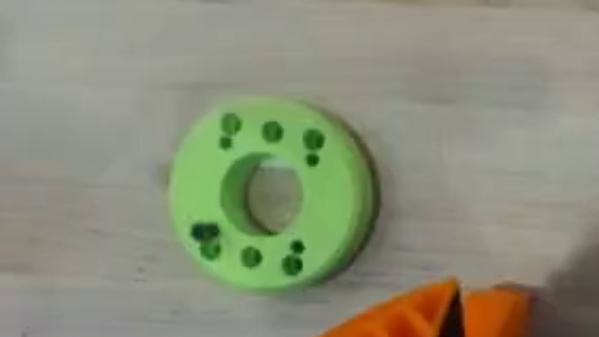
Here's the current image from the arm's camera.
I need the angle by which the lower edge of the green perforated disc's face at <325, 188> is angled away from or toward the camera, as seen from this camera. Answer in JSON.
{"direction": "toward", "degrees": 3}

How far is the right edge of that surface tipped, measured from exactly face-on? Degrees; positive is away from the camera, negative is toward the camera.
-24

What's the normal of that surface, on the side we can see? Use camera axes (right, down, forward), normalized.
(-0.42, -0.07, -0.90)

